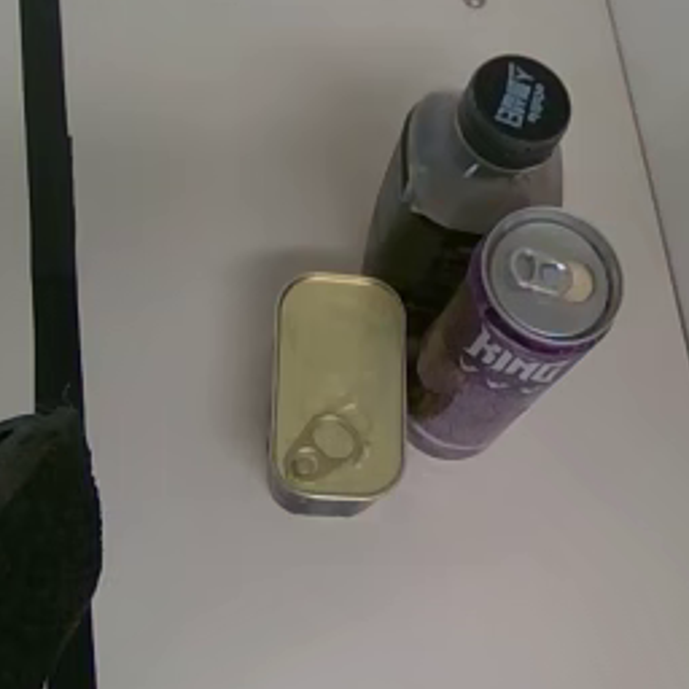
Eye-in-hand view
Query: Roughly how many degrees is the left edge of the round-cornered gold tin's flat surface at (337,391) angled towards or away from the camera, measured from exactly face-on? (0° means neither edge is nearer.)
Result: 7° towards the camera
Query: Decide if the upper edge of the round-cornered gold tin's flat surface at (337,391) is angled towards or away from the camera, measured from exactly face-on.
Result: away from the camera
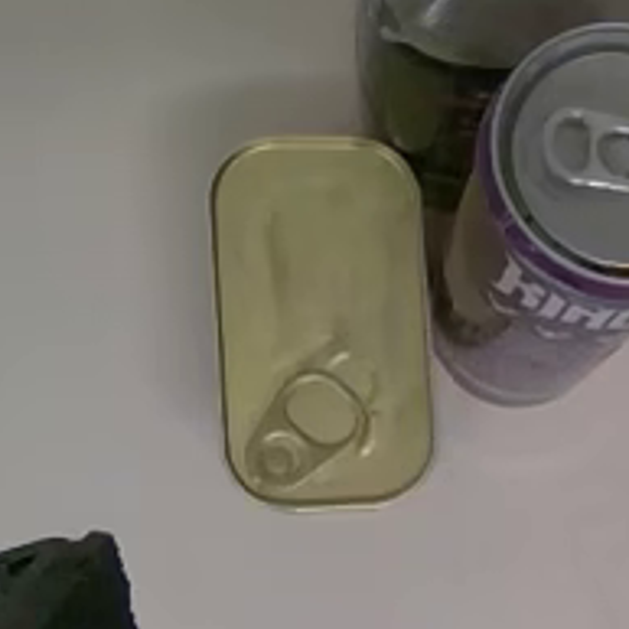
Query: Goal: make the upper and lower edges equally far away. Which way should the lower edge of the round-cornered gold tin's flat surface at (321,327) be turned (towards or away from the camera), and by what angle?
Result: turn it 10° away from the camera
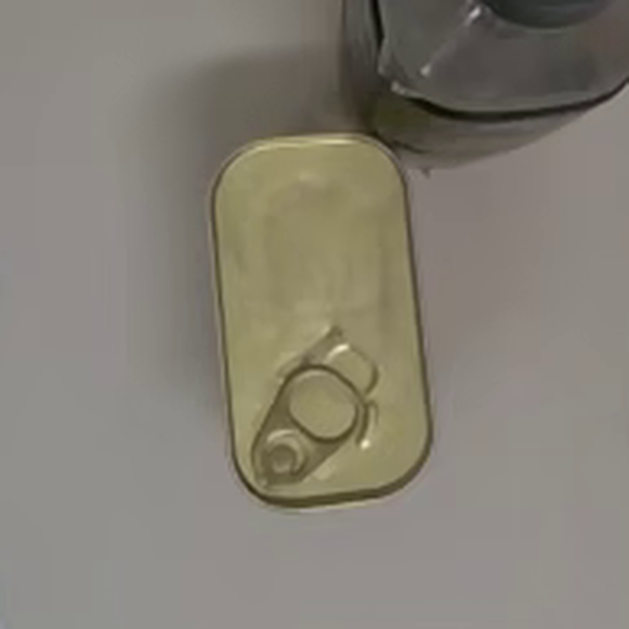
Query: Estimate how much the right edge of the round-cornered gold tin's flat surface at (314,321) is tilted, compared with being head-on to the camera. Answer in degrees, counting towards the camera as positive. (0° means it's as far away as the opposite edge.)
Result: -3
